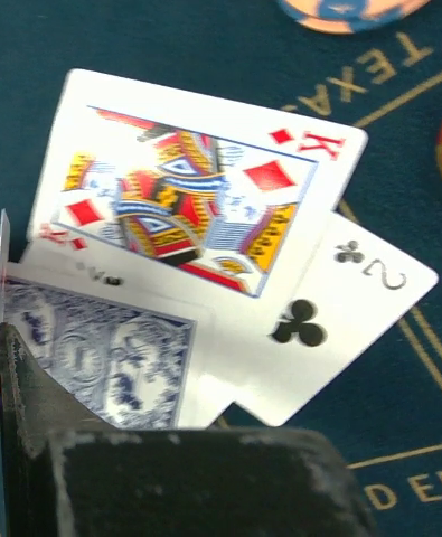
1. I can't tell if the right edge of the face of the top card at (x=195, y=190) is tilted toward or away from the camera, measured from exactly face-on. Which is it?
Toward the camera
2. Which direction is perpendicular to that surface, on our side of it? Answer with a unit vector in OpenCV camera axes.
x=-0.14, y=0.19, z=-0.97
